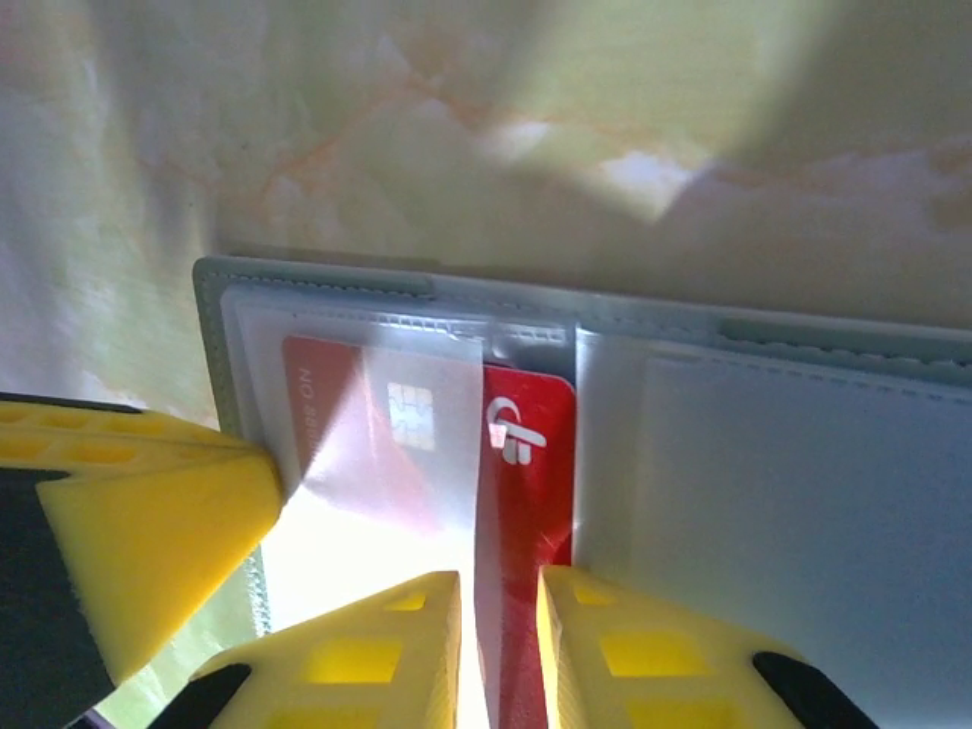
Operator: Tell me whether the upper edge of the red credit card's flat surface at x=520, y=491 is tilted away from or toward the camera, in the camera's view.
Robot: toward the camera
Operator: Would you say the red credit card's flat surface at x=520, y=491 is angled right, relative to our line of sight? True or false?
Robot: false
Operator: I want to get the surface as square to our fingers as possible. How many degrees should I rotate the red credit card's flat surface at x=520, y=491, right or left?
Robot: turn it 32° right
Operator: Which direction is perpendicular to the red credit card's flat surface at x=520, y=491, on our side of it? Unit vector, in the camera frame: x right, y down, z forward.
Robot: x=-0.54, y=0.31, z=-0.78
